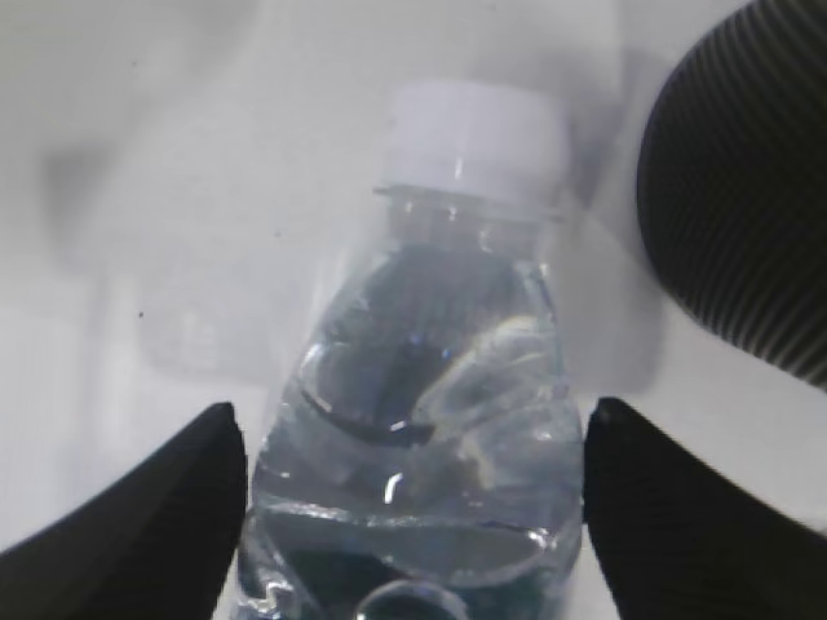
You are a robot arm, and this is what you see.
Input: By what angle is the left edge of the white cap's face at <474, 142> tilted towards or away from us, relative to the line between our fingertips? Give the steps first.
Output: Normal (right, down, forward): x=-0.10, y=0.12, z=-0.99
Line between the fingertips: x=1.00, y=-0.01, z=0.02
Result: 7° away
